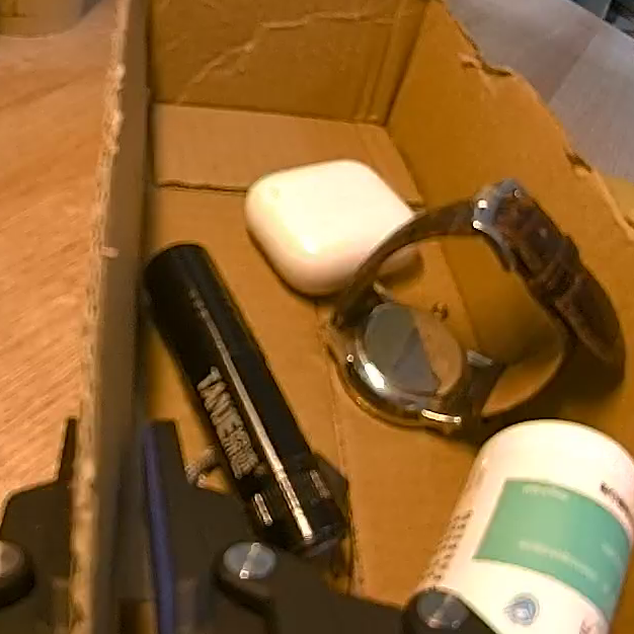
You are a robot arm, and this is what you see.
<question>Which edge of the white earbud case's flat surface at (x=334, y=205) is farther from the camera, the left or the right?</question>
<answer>right</answer>
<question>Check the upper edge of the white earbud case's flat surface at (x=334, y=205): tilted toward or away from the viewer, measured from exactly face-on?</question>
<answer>away</answer>
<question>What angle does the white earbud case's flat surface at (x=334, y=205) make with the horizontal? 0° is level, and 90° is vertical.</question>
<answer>6 degrees</answer>
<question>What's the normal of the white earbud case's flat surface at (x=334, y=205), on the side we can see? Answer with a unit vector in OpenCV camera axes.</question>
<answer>(0.24, -0.59, -0.77)</answer>
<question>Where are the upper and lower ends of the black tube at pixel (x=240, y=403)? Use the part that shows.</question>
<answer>(x=163, y=249) and (x=312, y=557)</answer>
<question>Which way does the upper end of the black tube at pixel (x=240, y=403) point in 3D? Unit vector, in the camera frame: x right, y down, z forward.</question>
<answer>(-0.47, -0.72, 0.51)</answer>
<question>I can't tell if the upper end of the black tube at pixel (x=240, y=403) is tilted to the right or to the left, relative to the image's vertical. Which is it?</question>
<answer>left</answer>
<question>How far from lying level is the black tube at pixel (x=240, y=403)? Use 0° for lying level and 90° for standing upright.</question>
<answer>3 degrees</answer>
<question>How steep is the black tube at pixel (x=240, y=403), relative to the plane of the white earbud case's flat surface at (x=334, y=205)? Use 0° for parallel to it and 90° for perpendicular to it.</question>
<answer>5 degrees</answer>
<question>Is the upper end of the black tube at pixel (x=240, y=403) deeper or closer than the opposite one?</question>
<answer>deeper</answer>
